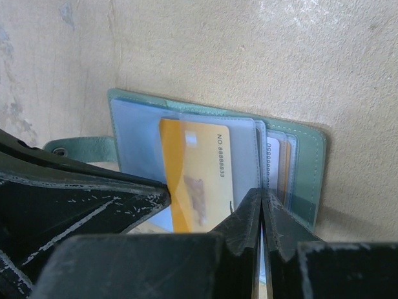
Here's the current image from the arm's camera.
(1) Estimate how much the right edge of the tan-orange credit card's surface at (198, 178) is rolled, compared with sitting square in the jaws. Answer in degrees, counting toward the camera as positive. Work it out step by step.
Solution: Normal (right, down, forward): x=-0.63, y=0.26, z=-0.74
Line between the fingertips: x=0.97, y=0.00, z=-0.23
Result: 26
